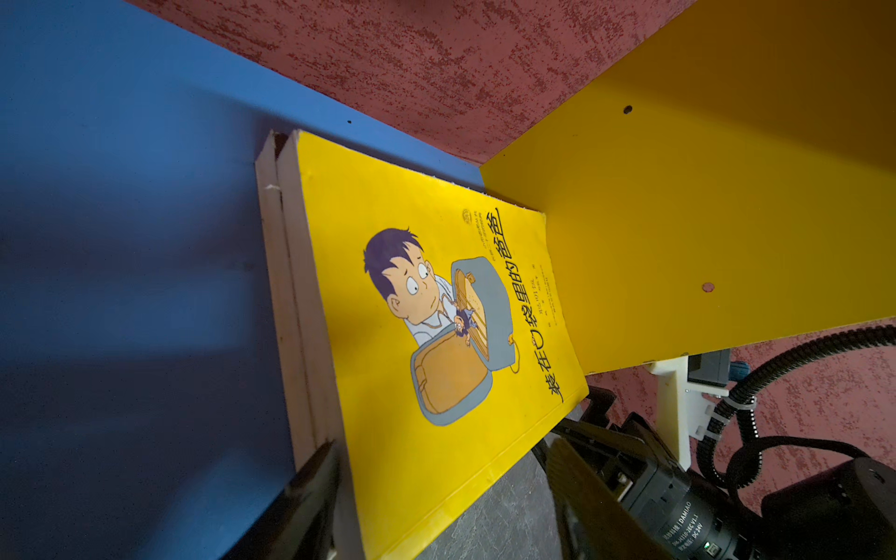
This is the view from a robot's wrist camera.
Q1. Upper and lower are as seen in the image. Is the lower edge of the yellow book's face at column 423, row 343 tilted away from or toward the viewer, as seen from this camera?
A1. toward

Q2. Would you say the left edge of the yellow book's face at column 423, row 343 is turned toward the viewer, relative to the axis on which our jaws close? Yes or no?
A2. yes

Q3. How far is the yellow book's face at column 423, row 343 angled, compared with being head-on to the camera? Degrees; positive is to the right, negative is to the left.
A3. 44

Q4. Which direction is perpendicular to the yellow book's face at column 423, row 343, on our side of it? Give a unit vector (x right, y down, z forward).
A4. x=0.73, y=-0.32, z=-0.60

